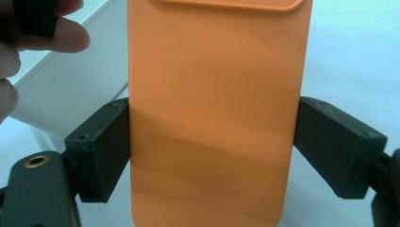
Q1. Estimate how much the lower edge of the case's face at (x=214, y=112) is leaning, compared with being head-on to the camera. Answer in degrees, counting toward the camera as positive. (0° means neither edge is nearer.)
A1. -4

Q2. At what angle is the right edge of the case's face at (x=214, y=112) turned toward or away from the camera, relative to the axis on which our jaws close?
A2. Toward the camera by 2°.

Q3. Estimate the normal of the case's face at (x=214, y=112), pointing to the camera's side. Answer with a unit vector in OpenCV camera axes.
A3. [-0.02, 0.07, -1.00]

